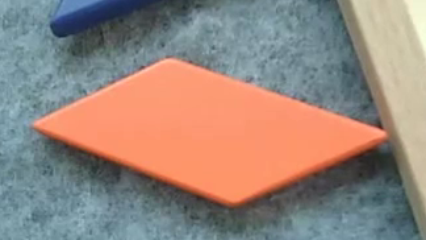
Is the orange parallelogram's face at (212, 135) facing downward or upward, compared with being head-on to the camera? Up
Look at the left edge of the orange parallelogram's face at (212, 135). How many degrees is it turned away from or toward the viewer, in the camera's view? 3 degrees away
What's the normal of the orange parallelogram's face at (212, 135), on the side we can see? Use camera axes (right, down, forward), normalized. [-0.05, -0.21, -0.98]
